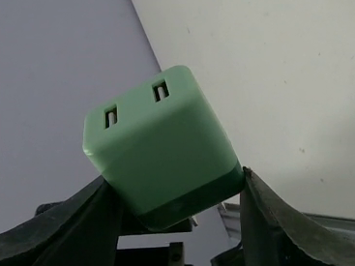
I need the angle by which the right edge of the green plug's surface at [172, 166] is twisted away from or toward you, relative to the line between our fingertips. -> 10 degrees away
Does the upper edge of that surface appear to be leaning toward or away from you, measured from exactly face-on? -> Toward
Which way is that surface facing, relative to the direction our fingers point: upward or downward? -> Up
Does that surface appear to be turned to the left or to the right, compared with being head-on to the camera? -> Right
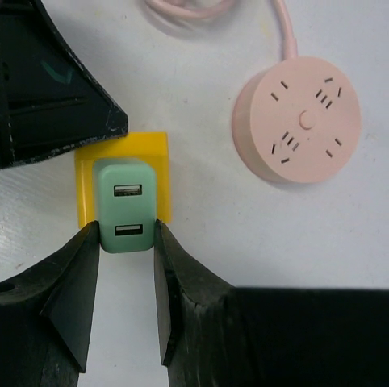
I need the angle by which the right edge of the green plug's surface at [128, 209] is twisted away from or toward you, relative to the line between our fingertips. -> 14 degrees away
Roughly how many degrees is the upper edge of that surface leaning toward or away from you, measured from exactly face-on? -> 6 degrees toward
